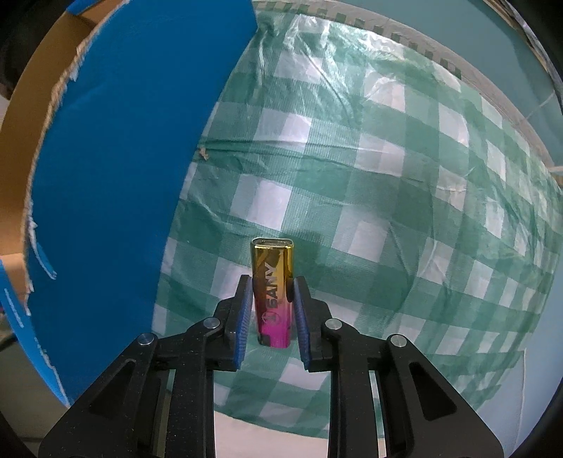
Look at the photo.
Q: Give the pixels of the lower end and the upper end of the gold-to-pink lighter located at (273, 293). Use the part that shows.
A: (276, 349) and (269, 237)
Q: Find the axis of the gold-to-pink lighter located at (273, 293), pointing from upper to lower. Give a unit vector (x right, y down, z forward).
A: x=0.05, y=0.98, z=0.21
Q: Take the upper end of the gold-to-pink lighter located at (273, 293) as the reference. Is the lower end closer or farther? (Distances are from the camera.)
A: farther
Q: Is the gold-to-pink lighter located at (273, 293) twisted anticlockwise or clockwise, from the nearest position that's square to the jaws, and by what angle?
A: 4° anticlockwise
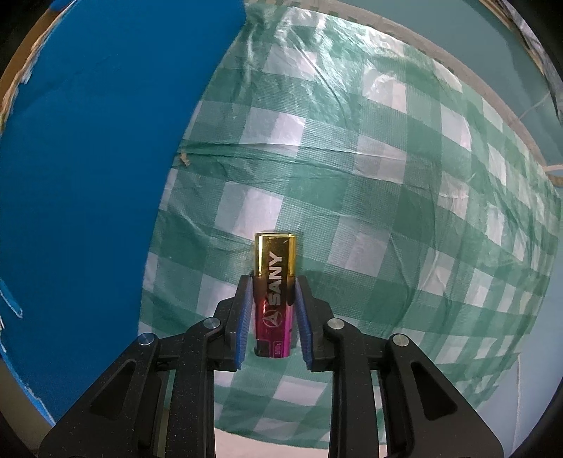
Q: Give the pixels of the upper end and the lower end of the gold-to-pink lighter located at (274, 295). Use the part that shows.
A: (276, 232) and (273, 358)
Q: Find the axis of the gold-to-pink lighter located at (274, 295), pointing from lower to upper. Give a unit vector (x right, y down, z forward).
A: x=0.02, y=-1.00, z=-0.06
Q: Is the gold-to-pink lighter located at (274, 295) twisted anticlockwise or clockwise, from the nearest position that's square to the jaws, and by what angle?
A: 1° clockwise
